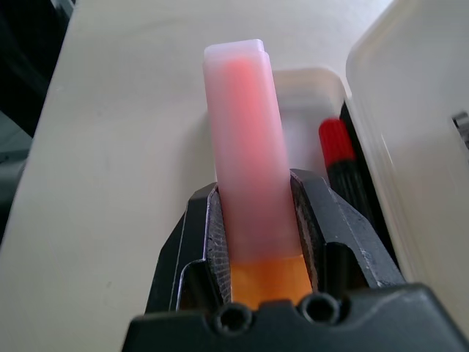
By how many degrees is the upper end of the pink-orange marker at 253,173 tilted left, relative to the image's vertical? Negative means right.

8

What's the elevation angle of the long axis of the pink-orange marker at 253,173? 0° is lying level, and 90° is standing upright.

20°

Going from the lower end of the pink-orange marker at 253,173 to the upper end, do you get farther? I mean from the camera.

Yep

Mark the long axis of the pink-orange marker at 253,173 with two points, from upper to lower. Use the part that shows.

235,41 and 271,306

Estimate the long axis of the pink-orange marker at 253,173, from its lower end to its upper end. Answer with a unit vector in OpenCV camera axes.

[-0.12, -0.98, 0.13]

